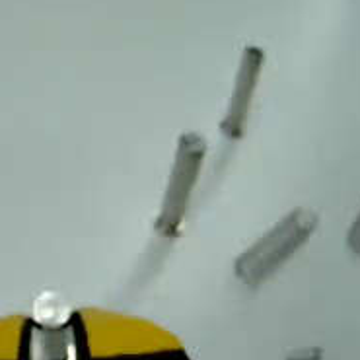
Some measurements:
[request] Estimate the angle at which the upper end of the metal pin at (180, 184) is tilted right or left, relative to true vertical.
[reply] left by 1 degree
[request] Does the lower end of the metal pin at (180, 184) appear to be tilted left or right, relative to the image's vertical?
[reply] left
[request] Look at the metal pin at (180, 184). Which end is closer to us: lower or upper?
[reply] the upper end
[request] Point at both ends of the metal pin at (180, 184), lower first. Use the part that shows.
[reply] (164, 235) and (195, 132)
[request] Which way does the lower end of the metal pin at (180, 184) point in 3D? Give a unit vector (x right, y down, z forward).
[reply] [-0.18, 0.65, 0.74]
